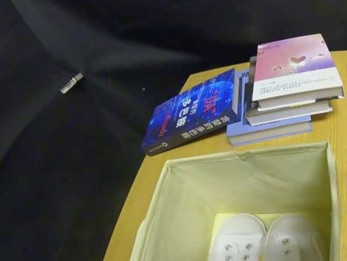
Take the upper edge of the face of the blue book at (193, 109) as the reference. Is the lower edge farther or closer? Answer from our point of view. closer
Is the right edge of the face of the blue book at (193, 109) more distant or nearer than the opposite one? nearer
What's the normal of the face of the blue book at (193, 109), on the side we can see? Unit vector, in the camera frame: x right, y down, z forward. [-0.66, -0.56, -0.50]
